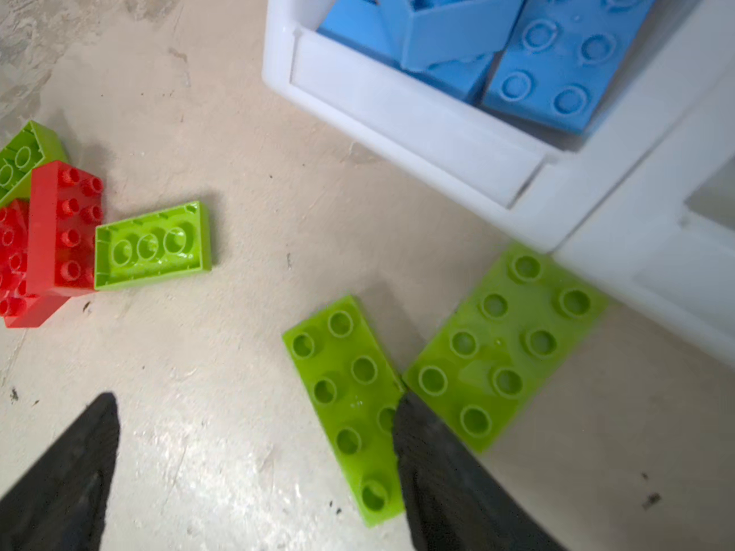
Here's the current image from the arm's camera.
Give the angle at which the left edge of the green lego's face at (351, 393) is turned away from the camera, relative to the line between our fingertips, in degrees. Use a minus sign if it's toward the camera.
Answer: 19
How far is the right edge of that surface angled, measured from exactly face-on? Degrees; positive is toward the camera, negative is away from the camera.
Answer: 5
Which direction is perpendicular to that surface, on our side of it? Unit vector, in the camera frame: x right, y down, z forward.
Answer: x=-0.05, y=-0.14, z=-0.99
